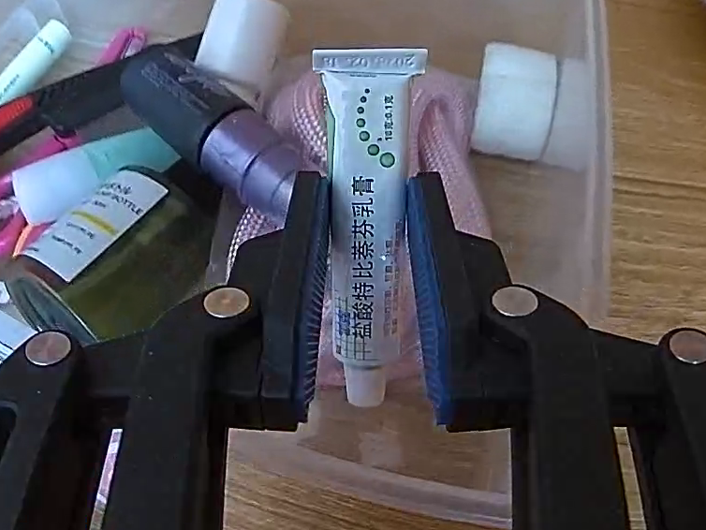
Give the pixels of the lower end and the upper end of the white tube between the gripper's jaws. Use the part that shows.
(365, 406) and (369, 48)
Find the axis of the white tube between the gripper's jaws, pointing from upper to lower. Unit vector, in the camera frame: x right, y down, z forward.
x=0.00, y=0.91, z=0.42
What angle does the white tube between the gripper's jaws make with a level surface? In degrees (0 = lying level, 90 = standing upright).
49°
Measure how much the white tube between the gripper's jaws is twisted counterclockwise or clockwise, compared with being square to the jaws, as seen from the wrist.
0°
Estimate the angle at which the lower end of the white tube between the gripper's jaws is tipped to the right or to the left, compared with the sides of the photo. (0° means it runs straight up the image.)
1° left
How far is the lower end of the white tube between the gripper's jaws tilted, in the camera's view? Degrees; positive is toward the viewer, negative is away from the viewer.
-23
